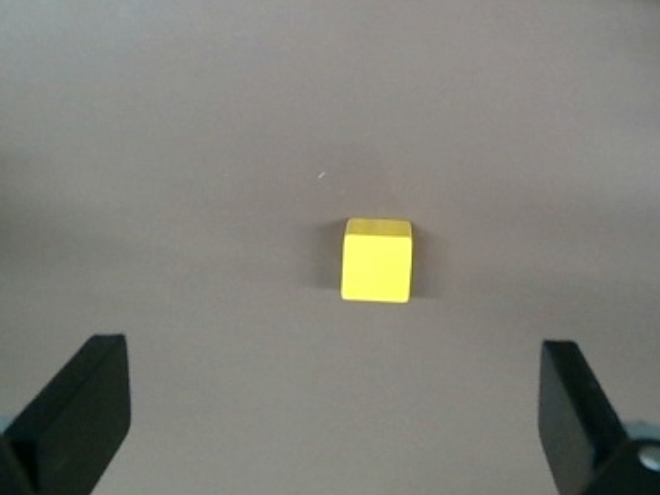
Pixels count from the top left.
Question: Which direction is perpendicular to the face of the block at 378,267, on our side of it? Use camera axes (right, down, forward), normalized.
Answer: (-0.08, 0.26, -0.96)

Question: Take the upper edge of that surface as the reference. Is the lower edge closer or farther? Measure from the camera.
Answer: Farther

